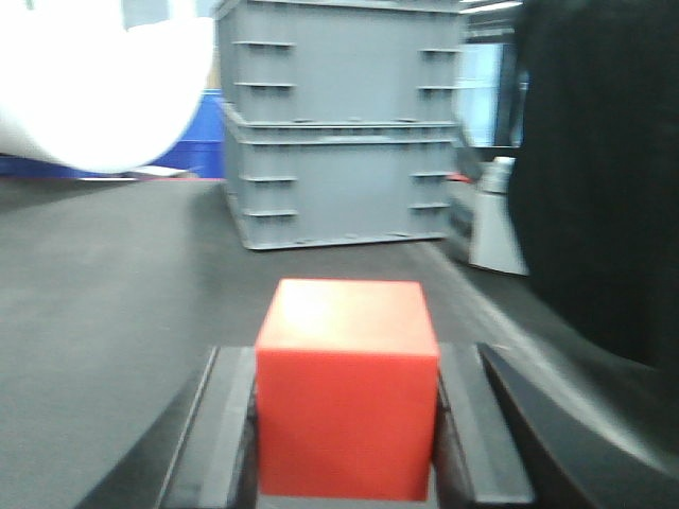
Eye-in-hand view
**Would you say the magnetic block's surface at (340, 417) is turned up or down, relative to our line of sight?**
down

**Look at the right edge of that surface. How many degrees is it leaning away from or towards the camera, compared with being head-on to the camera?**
0 degrees

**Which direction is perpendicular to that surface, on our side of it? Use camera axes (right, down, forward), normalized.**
x=0.00, y=0.37, z=-0.93

